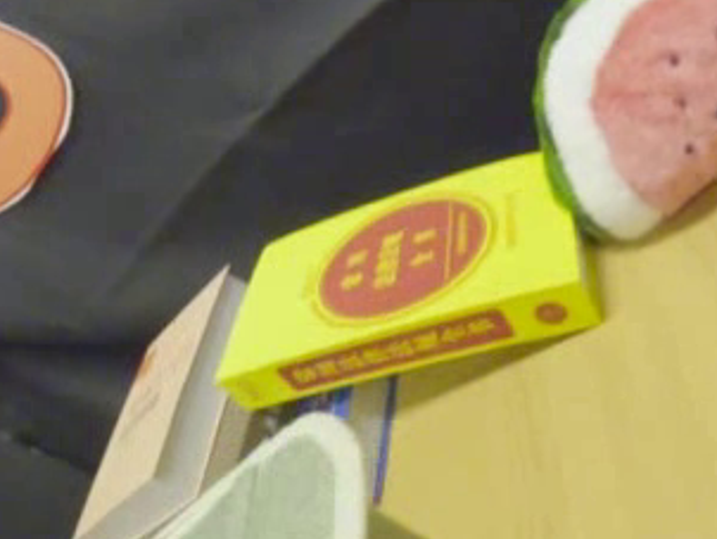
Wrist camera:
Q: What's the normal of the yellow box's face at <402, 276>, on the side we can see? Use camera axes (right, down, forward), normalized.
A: (-0.51, -0.69, -0.52)
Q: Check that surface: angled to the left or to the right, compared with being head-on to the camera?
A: Left.
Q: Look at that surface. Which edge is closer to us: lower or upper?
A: Lower.
